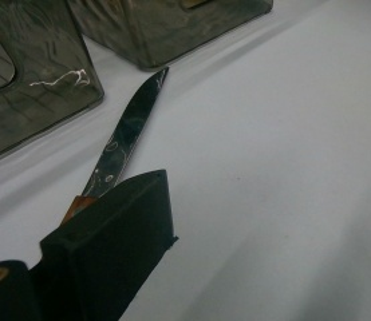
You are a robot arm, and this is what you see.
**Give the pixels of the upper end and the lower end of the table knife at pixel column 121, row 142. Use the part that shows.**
column 163, row 65 and column 74, row 226

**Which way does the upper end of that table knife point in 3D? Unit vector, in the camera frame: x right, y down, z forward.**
x=0.23, y=-0.75, z=0.62

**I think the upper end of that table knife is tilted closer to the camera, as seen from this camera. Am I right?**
no

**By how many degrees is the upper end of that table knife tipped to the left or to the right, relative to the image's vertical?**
to the right by 29 degrees

